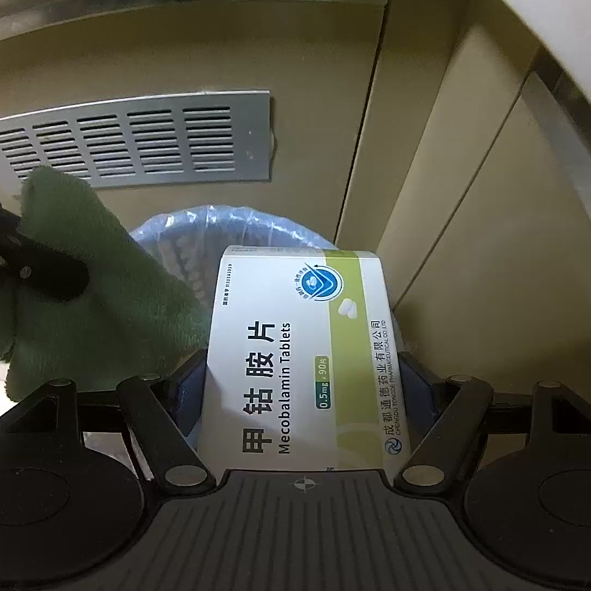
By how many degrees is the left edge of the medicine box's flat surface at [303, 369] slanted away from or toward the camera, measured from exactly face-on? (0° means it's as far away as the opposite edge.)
Toward the camera by 1°

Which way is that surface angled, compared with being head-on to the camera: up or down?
Up

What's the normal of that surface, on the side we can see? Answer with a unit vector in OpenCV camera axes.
[0.00, -0.60, -0.80]

